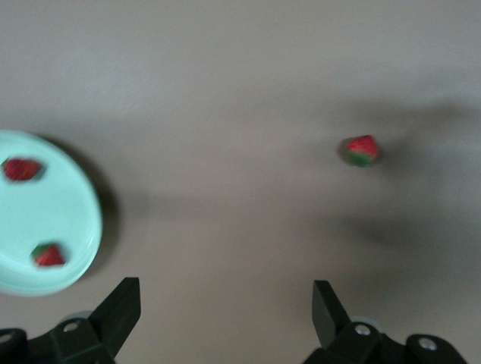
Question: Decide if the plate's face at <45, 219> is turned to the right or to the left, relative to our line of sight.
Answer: to the left

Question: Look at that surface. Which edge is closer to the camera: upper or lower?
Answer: the upper edge

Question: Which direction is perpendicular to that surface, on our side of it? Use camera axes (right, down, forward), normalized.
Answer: x=-0.09, y=0.17, z=-0.98

